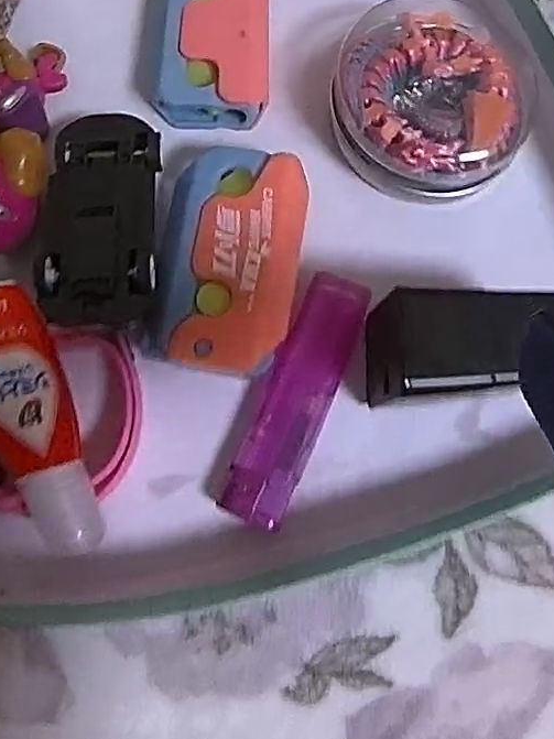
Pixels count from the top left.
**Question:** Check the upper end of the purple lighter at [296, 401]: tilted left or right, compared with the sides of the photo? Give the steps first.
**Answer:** Ends: upper [346, 279]; lower [242, 520]
Result: Right.

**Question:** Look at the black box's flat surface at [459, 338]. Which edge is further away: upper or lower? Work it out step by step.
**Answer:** Normal (right, down, forward): (0.16, -0.14, -0.98)
Result: Upper.

